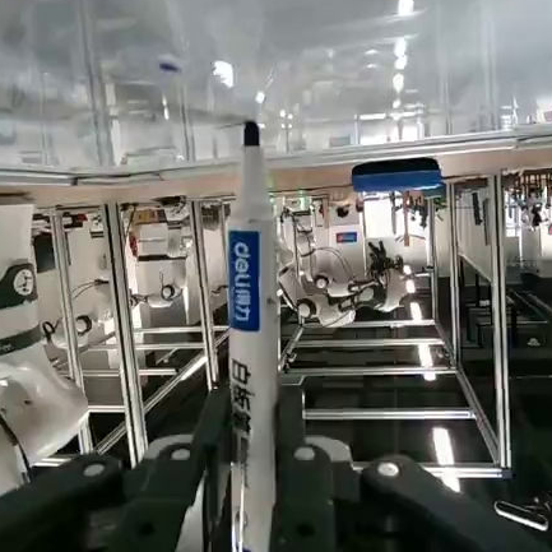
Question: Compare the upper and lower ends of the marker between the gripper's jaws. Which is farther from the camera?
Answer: the lower end

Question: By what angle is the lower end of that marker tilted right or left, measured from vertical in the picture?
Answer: 0°

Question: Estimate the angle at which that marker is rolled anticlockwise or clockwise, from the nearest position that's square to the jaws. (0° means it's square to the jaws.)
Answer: clockwise by 1°

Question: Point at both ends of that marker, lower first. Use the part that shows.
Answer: (253,551) and (252,121)

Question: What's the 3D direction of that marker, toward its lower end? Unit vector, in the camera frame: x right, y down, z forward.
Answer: [0.00, 0.99, 0.17]

